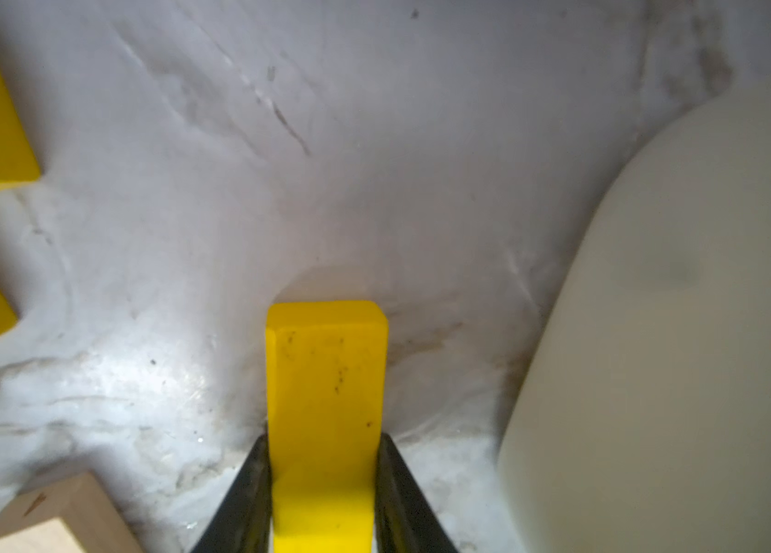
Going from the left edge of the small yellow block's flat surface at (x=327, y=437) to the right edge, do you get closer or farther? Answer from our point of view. Farther.
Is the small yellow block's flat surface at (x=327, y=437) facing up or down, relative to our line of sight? Down.
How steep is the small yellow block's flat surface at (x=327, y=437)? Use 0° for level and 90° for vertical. 1 degree.
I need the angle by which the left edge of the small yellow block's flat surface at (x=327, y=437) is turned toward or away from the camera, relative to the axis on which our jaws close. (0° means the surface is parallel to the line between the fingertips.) 7 degrees toward the camera.
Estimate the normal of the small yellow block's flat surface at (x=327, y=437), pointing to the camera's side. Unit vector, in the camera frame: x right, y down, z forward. (0.29, 0.26, -0.92)
